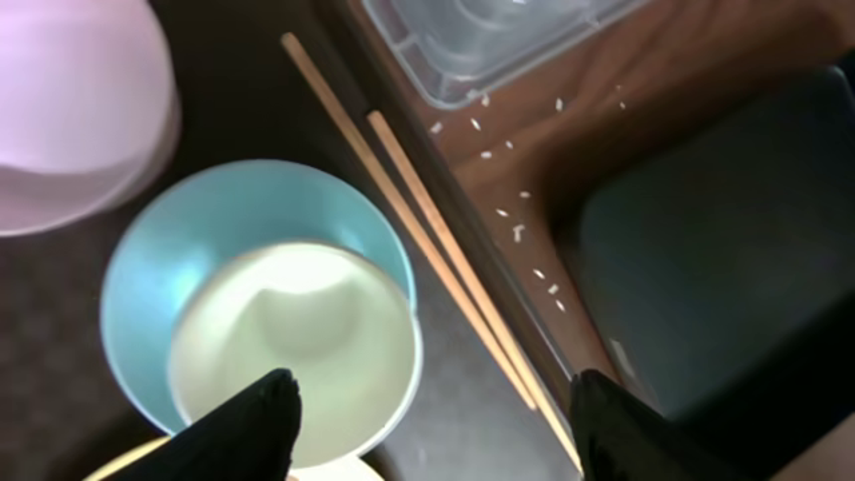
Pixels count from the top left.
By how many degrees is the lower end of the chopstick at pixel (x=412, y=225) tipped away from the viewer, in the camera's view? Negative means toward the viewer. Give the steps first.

Ends: lower (x=534, y=407); upper (x=285, y=34)
Axis, upper to lower (right, down, forward): (0.55, 0.83, 0.11)
Result: 4

